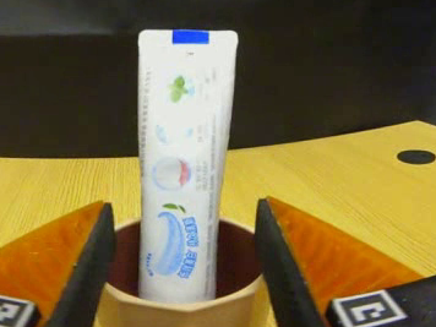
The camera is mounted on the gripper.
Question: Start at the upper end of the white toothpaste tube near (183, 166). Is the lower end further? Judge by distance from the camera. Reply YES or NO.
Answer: YES

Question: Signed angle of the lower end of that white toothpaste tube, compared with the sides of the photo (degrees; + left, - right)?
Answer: 4

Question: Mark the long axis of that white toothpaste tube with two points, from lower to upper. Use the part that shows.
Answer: (174, 302) and (191, 29)

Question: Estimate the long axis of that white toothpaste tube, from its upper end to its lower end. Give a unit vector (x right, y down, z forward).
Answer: x=-0.06, y=0.97, z=0.22

